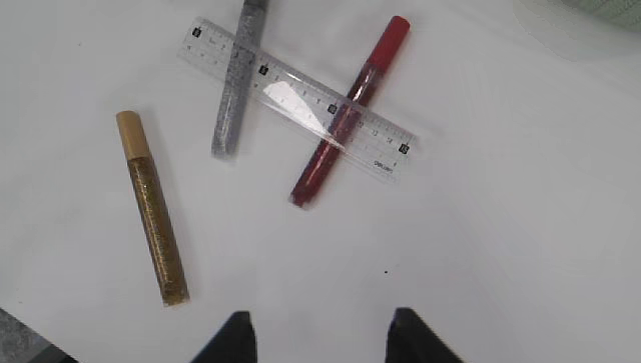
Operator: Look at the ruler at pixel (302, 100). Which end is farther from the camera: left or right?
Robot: Left
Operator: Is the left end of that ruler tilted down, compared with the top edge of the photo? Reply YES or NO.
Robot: NO
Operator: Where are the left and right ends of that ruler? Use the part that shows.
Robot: (189, 31) and (406, 163)
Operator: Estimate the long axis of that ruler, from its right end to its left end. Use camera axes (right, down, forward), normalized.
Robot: [-0.84, -0.52, 0.16]
